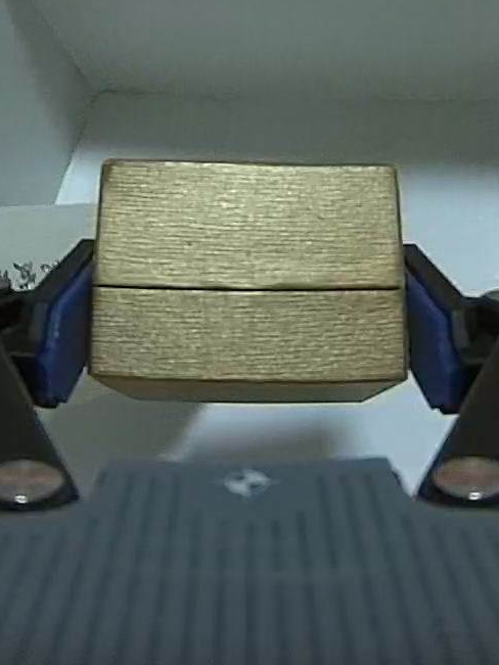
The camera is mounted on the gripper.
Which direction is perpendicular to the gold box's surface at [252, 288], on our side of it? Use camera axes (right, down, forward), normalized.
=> [0.01, -0.19, -0.98]
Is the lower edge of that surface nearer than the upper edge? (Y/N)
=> Y
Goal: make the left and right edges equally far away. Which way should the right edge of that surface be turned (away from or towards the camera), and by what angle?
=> turn it towards the camera by 1 deg
